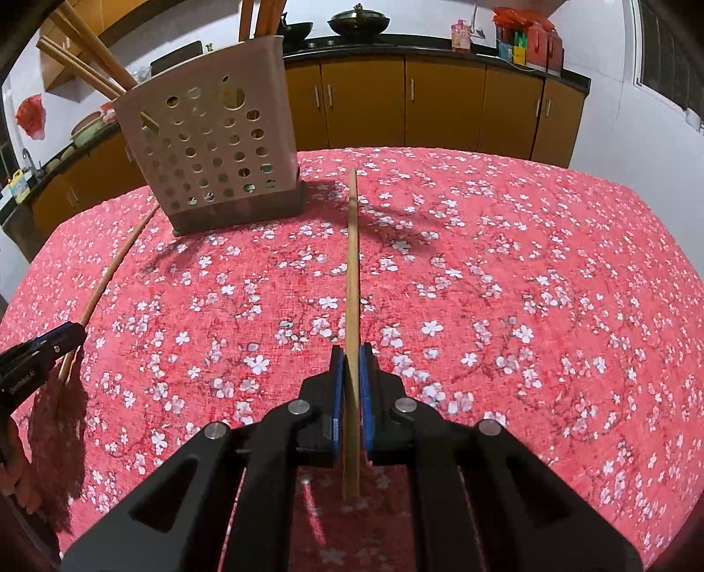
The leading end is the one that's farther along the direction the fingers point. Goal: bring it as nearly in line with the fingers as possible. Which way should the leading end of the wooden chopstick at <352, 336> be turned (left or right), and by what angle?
0°
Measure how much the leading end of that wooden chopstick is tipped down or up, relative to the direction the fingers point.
35° up
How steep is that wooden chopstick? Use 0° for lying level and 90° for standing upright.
1°
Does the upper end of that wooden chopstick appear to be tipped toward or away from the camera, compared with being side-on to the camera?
away
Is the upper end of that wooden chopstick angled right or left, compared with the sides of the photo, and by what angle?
0°
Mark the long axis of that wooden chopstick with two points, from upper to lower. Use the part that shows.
<353, 168> and <352, 501>
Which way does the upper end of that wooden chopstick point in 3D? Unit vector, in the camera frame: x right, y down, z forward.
[0.00, -0.76, 0.65]
